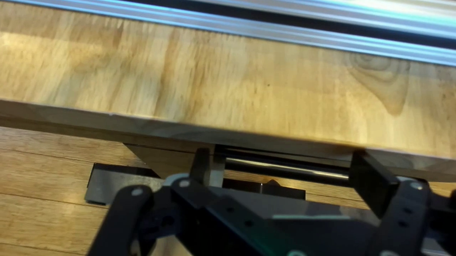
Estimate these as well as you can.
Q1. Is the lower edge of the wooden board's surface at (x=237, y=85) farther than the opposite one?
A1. no

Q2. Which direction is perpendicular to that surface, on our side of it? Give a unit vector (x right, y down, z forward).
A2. [0.05, -0.34, -0.94]

